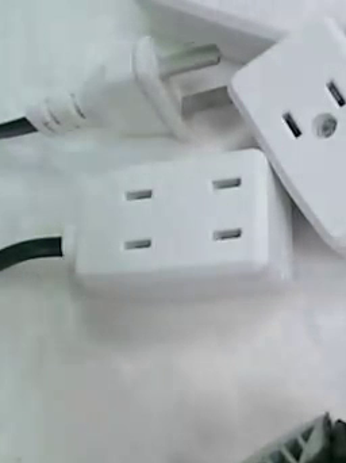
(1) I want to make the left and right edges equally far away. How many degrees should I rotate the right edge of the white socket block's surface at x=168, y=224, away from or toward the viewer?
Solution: turn it 32° away from the viewer
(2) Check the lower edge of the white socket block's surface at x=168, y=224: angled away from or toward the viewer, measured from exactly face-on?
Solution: toward the viewer
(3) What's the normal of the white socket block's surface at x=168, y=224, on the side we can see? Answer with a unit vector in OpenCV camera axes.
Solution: x=-0.49, y=-0.34, z=-0.80
